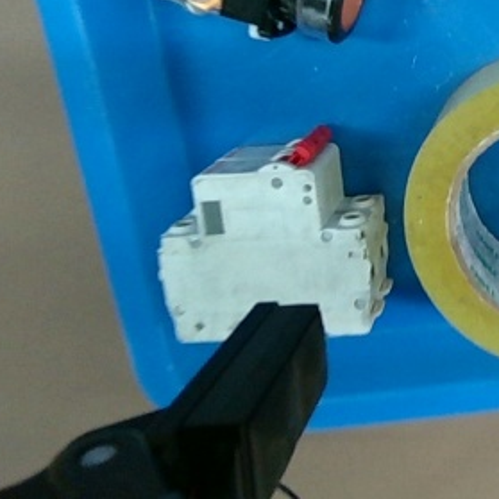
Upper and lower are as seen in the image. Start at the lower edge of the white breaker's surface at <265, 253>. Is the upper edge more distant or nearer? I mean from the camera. Nearer
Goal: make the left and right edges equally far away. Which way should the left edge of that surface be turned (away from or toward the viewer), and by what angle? Turn it 18 deg toward the viewer
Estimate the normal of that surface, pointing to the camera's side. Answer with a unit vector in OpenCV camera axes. x=-0.30, y=0.39, z=-0.87
